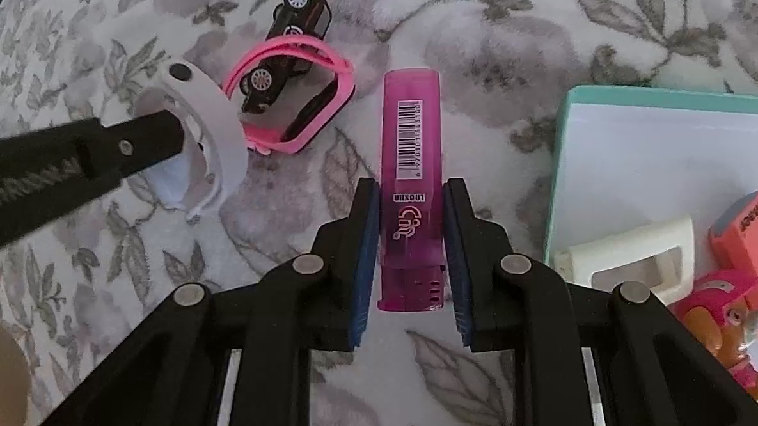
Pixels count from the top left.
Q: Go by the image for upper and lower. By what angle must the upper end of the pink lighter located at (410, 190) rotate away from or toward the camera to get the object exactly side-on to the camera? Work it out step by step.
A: Ends: upper (408, 68); lower (412, 311)
Axis, lower to upper (right, down, forward): [0.00, -1.00, 0.05]
Result: Turn it 7° toward the camera.
